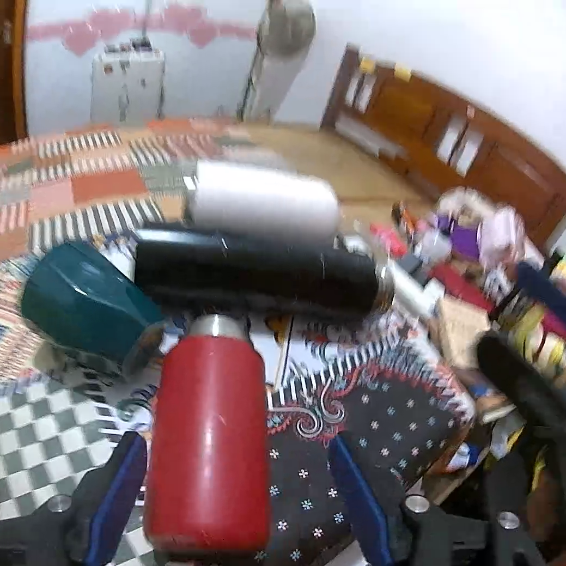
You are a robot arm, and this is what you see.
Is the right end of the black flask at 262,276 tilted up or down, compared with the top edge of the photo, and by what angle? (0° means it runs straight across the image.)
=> Down by 6 deg.
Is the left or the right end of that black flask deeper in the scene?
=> Right.
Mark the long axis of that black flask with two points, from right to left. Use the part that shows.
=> 391,294 and 131,266
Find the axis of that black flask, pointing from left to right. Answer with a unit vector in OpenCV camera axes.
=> x=0.96, y=0.10, z=0.26
